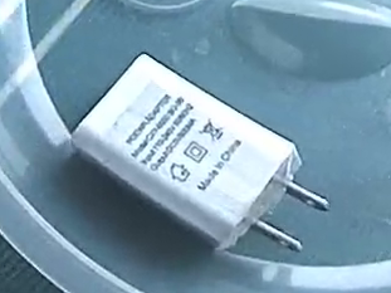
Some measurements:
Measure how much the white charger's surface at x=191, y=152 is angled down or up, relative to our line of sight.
14 degrees up

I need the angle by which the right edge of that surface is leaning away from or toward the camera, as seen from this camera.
8 degrees away from the camera

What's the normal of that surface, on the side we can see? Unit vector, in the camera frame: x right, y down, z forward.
x=0.14, y=-0.25, z=-0.96

